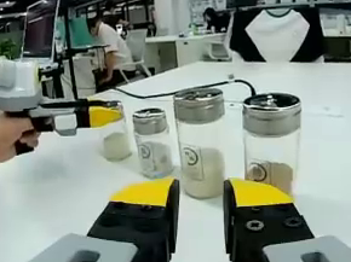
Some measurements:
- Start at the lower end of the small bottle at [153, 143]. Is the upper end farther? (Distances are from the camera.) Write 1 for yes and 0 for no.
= 0
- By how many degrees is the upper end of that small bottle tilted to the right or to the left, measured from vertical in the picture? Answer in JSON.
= {"direction": "left", "degrees": 6}
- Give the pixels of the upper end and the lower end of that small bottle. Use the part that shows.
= [149, 108] and [157, 178]
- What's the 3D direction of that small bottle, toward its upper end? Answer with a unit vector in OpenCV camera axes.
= (-0.07, -0.93, -0.37)
